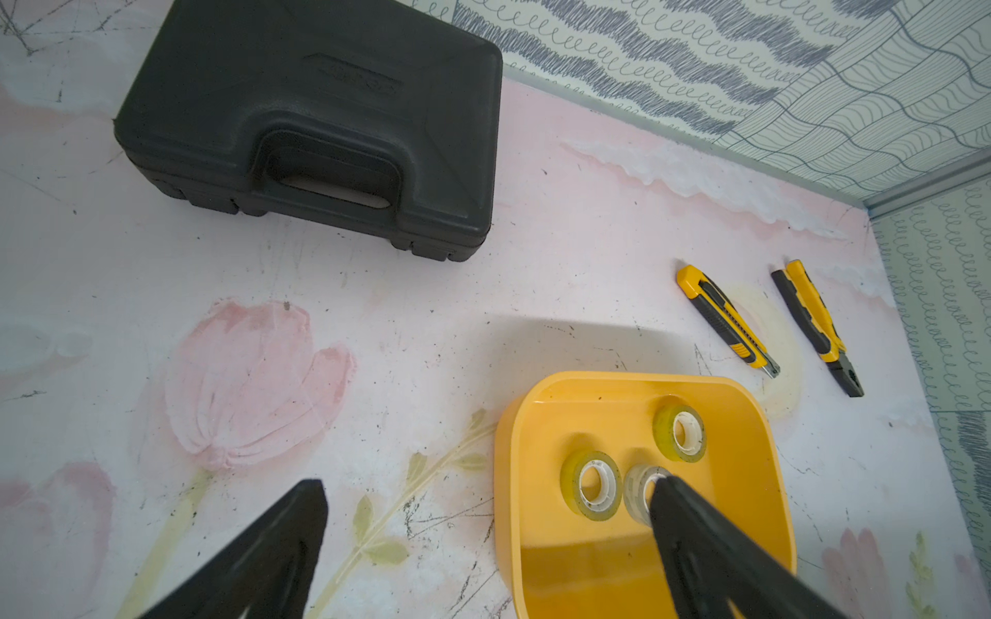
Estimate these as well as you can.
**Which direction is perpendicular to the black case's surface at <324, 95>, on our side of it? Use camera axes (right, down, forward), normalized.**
(0.35, -0.25, -0.90)

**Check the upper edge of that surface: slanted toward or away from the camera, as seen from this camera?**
away from the camera

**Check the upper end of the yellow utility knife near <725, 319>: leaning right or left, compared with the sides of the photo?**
left

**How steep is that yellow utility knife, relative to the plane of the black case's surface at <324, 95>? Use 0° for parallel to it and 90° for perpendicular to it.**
0 deg

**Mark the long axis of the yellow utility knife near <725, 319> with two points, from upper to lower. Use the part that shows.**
<682, 268> and <773, 378>

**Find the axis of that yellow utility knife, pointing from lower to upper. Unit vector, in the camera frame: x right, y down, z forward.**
(-0.68, -0.73, -0.06)

